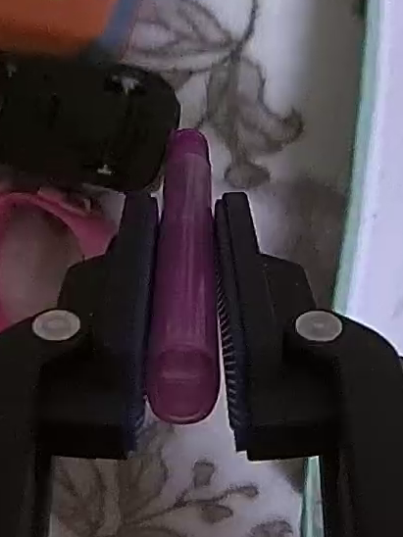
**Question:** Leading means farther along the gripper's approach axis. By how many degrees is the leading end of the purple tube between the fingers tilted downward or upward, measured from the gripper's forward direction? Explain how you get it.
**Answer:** Ends: upper [189, 130]; lower [180, 423]
Axis, lower to upper (right, down, forward): x=0.00, y=-0.66, z=0.75
Fingers: x=-0.04, y=-0.58, z=0.81
Result: 6 degrees up

